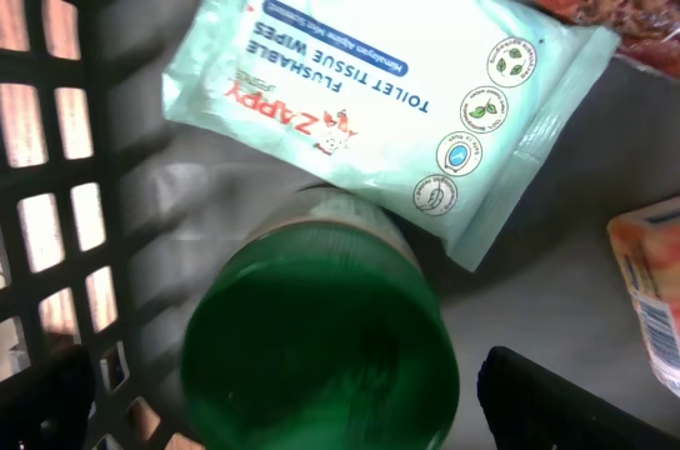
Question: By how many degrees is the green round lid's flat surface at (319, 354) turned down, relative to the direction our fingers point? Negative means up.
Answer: -12

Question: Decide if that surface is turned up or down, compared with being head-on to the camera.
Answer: Down.

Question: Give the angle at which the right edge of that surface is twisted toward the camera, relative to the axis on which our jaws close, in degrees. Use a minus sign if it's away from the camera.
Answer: 8

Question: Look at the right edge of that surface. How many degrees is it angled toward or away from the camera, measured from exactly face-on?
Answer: 4° toward.

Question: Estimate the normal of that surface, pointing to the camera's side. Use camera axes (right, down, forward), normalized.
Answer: [0.00, 0.23, -0.97]

